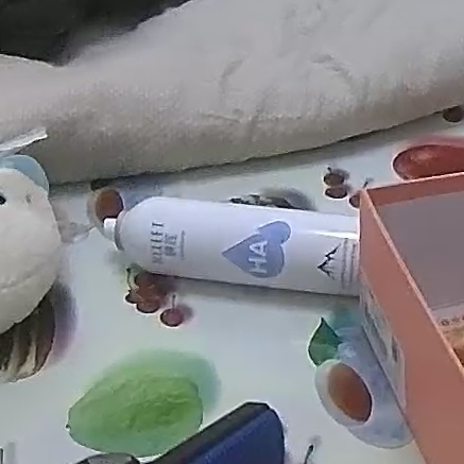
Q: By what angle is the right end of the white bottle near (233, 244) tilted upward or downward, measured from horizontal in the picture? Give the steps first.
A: Ends: right (362, 261); left (105, 226)
Result: 8 degrees downward
